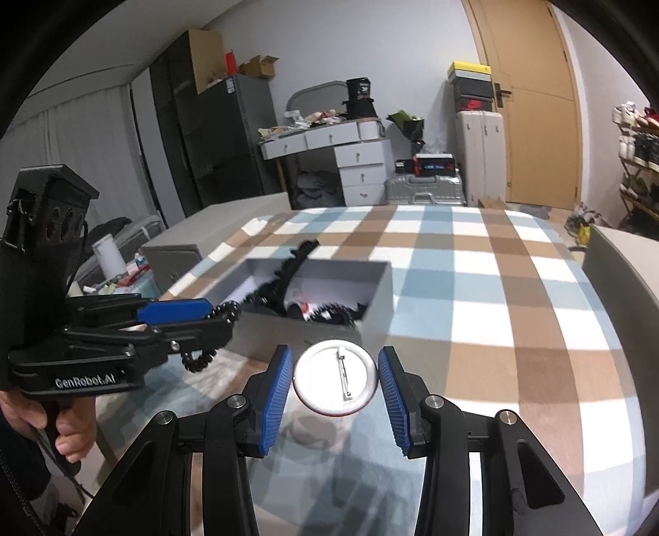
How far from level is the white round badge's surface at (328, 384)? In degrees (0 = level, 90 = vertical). 17 degrees
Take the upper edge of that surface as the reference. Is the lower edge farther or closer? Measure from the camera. Closer
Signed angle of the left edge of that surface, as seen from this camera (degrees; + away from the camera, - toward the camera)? 4
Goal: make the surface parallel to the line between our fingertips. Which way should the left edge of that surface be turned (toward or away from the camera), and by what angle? Turn it 2 degrees toward the camera
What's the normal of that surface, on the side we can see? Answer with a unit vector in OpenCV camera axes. x=-0.05, y=-0.72, z=-0.69
